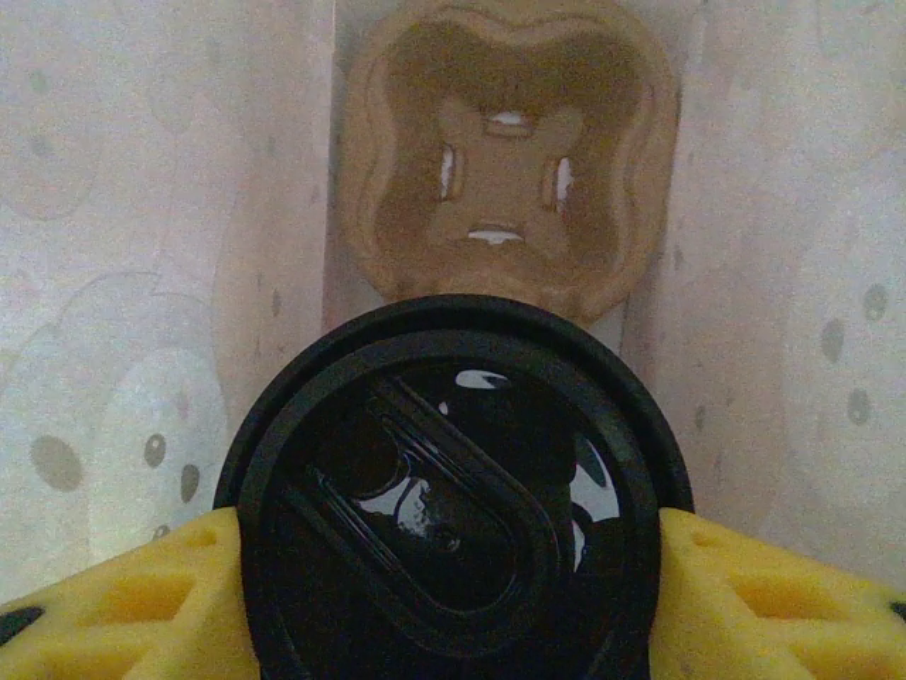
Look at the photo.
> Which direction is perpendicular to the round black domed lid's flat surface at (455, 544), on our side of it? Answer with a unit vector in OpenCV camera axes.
x=-0.04, y=-0.07, z=-1.00
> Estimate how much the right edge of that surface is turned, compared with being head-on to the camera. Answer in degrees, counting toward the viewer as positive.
2
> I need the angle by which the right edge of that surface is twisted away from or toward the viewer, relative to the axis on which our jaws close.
2° toward the viewer.
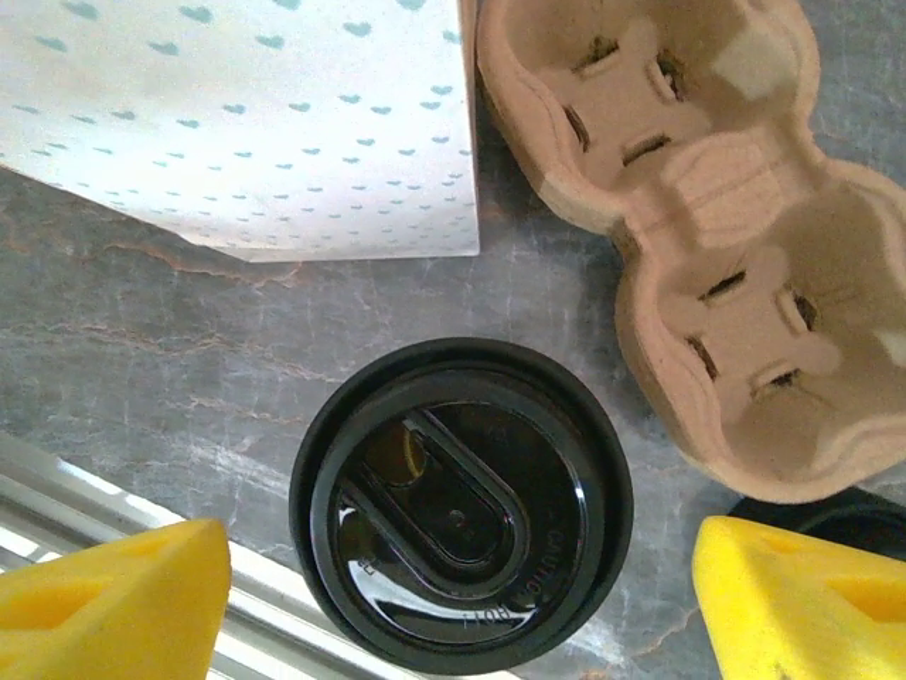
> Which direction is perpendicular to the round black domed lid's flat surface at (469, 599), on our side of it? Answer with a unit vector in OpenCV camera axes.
x=-0.09, y=0.08, z=-0.99
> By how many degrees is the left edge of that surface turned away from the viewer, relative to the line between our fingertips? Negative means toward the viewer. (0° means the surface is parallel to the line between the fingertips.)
5
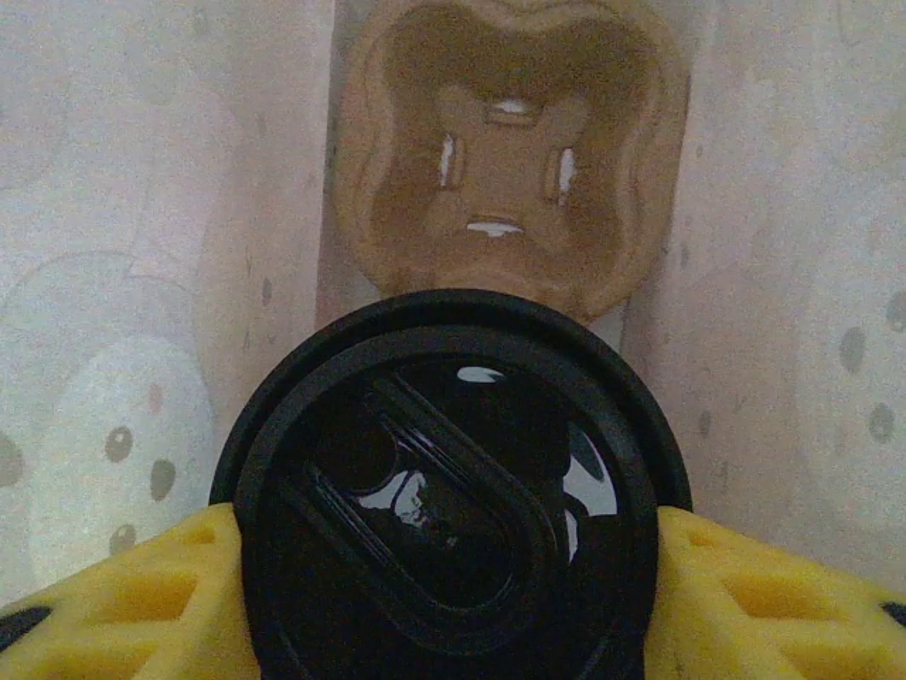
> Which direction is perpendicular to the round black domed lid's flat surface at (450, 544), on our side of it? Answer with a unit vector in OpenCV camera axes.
x=-0.08, y=-0.17, z=-0.98
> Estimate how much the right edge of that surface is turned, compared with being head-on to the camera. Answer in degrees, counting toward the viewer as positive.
5
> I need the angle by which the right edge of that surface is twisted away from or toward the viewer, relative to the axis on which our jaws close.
4° toward the viewer.
